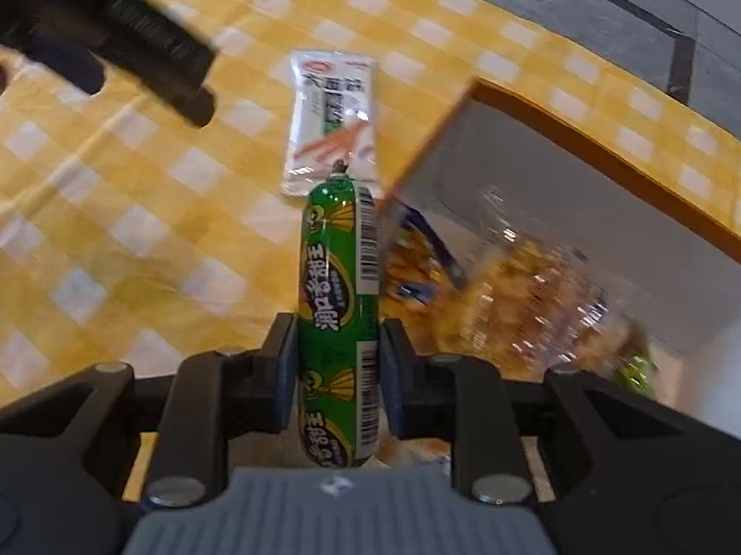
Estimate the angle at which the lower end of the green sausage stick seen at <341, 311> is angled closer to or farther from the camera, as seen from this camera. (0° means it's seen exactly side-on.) farther by 6 deg
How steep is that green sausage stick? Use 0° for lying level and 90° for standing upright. 26 deg
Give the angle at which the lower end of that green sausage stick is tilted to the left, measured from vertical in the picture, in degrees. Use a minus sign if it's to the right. 1
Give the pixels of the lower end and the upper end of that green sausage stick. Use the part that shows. <337, 468> and <344, 153>
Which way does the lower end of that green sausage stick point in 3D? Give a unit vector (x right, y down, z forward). x=-0.02, y=1.00, z=0.03
